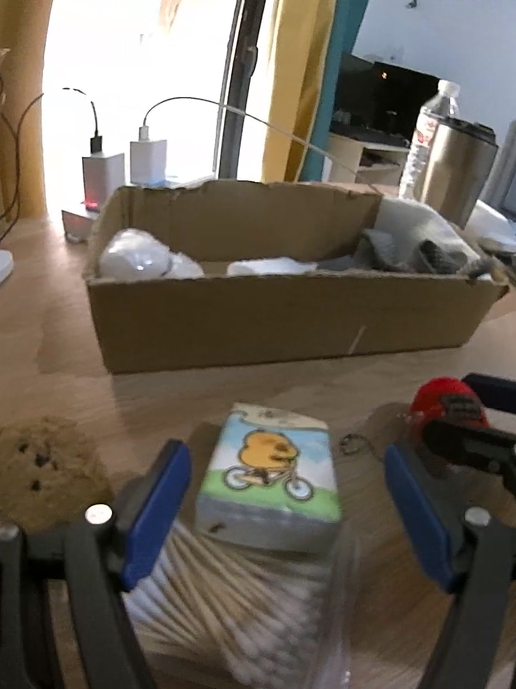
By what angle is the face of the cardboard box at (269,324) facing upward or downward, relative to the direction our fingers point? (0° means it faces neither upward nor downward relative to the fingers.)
Downward by 42 degrees

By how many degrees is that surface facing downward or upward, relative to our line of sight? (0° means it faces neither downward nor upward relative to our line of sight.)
Downward by 51 degrees

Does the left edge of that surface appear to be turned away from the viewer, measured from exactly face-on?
No

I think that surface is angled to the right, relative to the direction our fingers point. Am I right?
Yes

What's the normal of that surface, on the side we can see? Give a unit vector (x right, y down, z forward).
[0.18, 0.79, -0.58]

